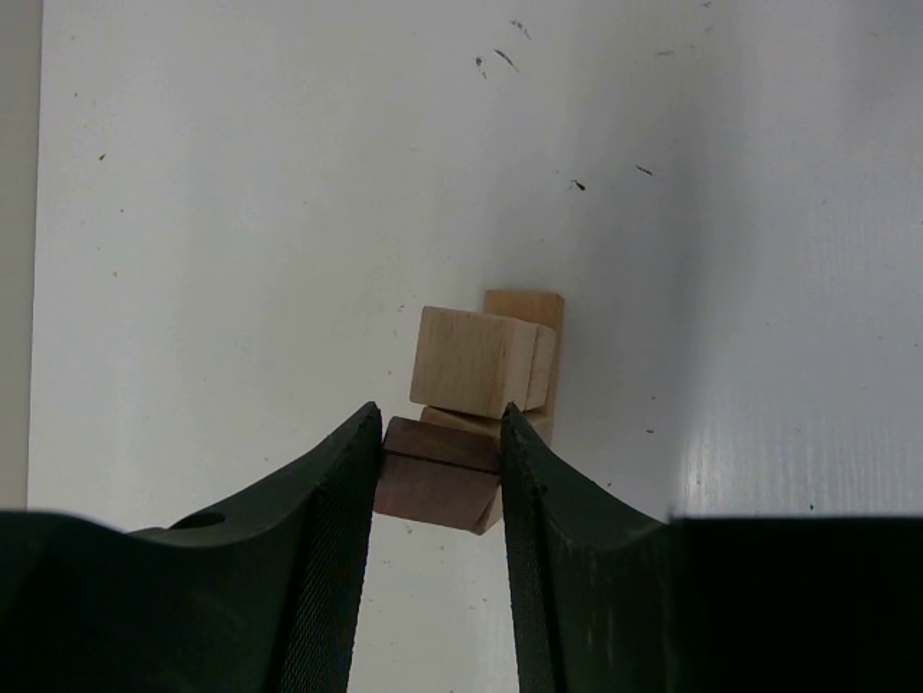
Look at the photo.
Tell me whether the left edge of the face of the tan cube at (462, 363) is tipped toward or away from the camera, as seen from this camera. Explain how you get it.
Normal (right, down, forward): [-0.31, -0.03, -0.95]
Result: away from the camera

